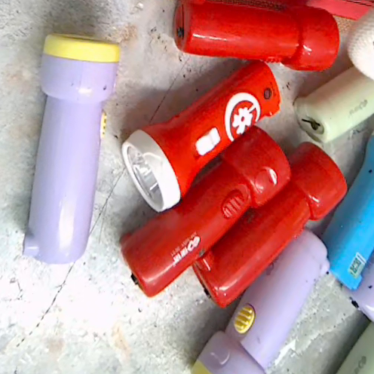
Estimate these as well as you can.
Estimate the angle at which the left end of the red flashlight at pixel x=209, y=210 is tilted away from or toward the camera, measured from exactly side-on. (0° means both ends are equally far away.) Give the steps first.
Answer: Ends: left x=133, y=280; right x=279, y=146
Axis, right to left (right, down, forward): x=-0.79, y=0.60, z=-0.16
Result: Toward the camera by 10°.
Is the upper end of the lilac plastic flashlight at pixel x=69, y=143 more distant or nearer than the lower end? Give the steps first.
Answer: Ends: upper x=80, y=36; lower x=56, y=263
Axis, lower to upper (right, down, forward): x=0.12, y=-0.91, z=-0.39
Result: Nearer.
